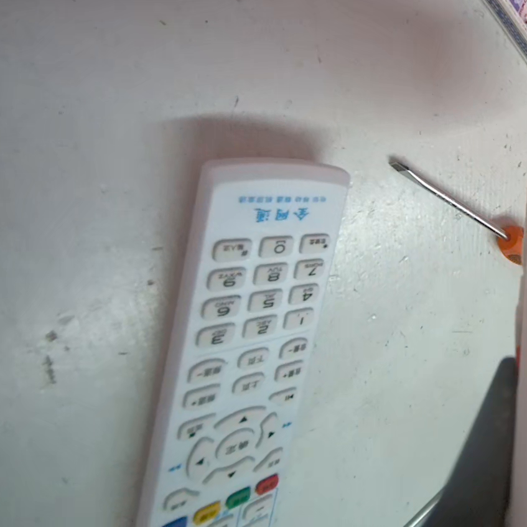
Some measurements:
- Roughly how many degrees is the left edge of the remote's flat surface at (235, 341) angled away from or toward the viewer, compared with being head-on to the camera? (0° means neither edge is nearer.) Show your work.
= Normal (right, down, forward): x=0.29, y=0.45, z=-0.84
Result: toward by 20 degrees
